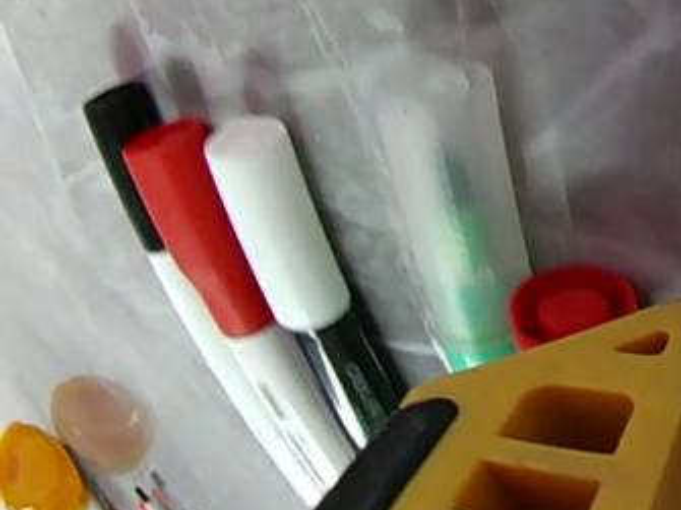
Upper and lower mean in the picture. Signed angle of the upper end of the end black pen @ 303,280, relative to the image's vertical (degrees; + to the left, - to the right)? 27
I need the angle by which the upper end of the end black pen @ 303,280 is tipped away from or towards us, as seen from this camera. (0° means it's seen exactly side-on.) towards us by 28 deg
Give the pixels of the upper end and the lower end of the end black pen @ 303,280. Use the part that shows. 233,119 and 389,432
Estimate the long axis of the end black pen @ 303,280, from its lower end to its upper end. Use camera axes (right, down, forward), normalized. (-0.36, -0.83, -0.44)
